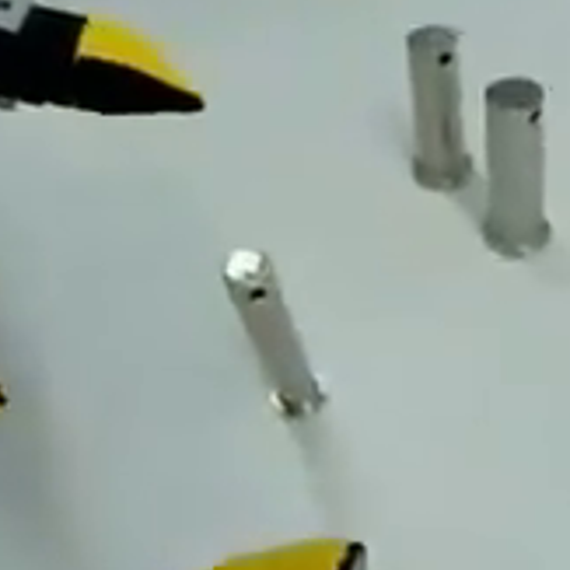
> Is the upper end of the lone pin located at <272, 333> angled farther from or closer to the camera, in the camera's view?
closer to the camera
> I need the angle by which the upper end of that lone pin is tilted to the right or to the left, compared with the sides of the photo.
to the left by 22 degrees
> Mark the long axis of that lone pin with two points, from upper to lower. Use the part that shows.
<238, 248> and <307, 416>
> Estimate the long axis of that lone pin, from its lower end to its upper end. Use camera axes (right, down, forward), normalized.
[-0.23, -0.65, -0.73]
